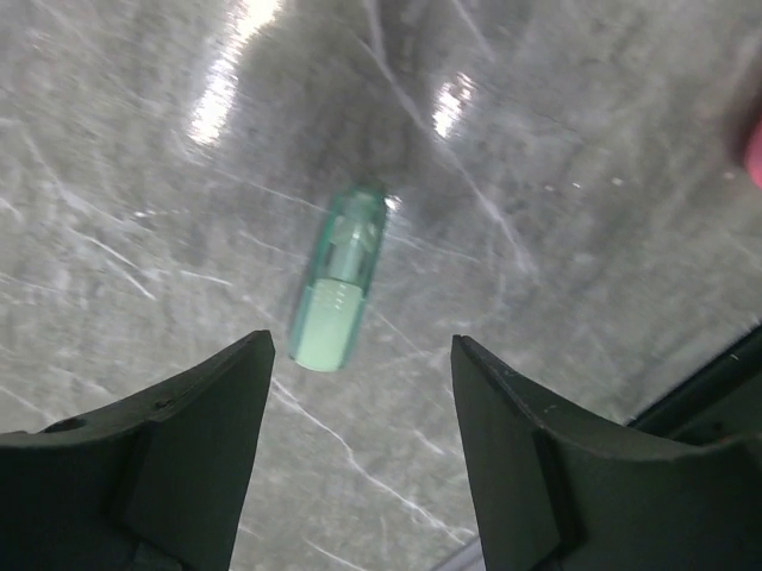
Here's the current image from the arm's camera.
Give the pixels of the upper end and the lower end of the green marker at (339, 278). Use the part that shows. (364, 186) and (316, 371)
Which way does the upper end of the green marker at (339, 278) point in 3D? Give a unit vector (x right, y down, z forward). (0.26, -0.85, -0.46)
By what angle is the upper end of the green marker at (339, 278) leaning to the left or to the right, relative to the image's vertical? right by 15 degrees
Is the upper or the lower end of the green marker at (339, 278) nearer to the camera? upper
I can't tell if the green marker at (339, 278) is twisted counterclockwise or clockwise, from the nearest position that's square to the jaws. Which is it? CW
